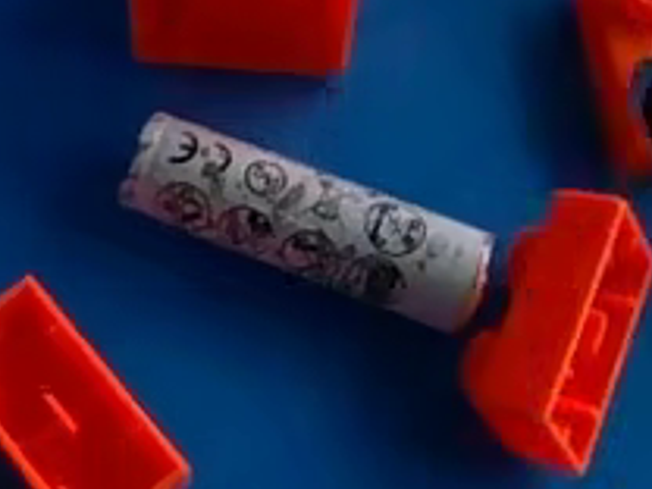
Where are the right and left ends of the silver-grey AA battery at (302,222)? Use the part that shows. (481,293) and (133,155)
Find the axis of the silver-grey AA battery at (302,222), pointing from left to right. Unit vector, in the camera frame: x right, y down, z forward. x=0.93, y=0.36, z=-0.03
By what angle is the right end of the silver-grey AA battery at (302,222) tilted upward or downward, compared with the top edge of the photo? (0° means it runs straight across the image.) 22 degrees down
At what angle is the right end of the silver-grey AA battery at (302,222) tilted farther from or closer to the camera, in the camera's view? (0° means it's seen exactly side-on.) 3 degrees closer
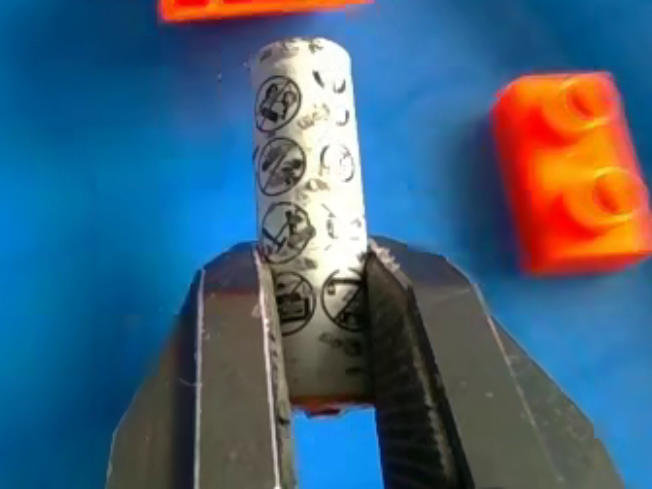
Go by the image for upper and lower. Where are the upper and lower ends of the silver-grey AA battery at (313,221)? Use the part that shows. (295,39) and (330,404)
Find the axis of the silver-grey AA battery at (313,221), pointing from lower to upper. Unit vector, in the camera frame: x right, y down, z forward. x=-0.09, y=-0.93, z=0.35
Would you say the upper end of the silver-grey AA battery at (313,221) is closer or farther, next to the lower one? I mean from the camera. farther
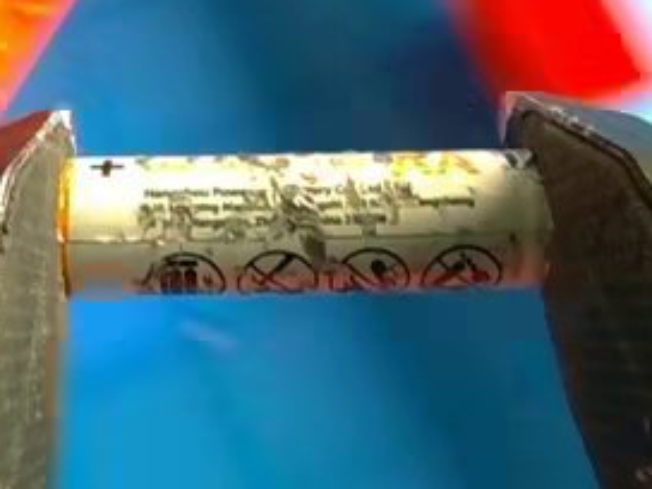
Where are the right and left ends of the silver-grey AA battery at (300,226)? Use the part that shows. (549,214) and (63,237)
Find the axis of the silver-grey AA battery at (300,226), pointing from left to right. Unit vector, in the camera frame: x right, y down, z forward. x=0.98, y=-0.06, z=0.17
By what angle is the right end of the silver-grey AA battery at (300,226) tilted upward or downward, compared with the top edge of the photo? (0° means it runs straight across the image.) 3 degrees up
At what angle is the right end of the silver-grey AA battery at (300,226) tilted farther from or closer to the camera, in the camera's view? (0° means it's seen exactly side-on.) 9 degrees farther
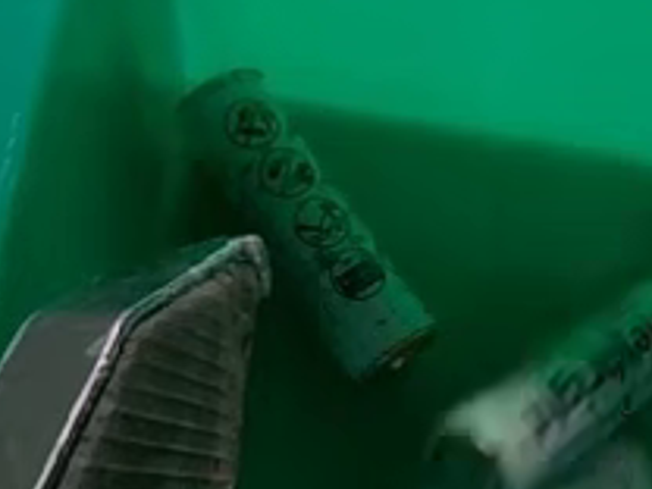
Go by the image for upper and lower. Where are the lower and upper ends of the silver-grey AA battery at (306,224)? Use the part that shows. (404,363) and (206,82)
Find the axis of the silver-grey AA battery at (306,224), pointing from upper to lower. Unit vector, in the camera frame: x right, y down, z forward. x=0.56, y=0.80, z=-0.21
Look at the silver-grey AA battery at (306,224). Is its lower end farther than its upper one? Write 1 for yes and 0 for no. 0
